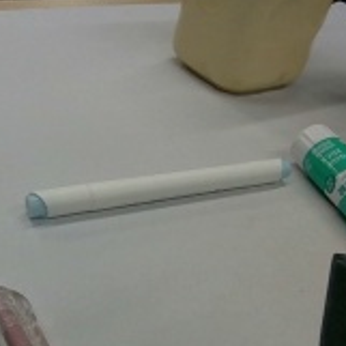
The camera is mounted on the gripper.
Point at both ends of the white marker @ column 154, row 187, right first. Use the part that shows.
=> column 289, row 167 and column 26, row 206
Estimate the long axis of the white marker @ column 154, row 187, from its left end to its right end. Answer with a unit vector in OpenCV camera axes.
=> [0.86, -0.11, 0.50]
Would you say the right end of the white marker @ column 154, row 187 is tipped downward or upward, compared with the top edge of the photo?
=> Upward.
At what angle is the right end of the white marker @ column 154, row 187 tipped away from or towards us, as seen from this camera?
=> Away from us by 30 degrees.
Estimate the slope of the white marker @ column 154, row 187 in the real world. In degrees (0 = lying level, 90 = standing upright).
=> 0 degrees.
